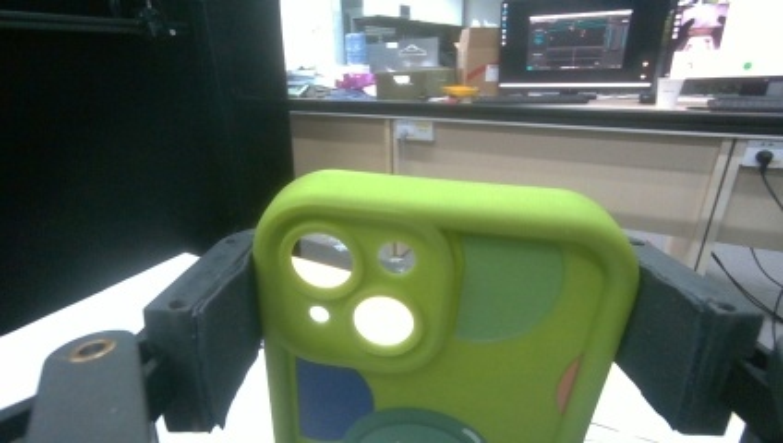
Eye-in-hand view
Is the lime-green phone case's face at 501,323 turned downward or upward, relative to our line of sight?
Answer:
down
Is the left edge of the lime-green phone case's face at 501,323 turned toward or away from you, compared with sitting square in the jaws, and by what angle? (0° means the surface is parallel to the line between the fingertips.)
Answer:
away by 5 degrees
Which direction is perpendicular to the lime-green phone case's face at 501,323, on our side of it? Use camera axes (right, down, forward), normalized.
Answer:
[-0.09, 0.30, -0.95]
